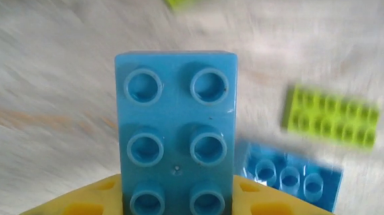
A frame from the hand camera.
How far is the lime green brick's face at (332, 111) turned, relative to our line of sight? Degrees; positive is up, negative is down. 1
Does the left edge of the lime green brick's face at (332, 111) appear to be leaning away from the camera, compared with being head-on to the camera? no
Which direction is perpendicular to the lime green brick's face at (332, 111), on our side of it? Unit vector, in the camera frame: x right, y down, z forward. [0.17, -0.02, -0.99]
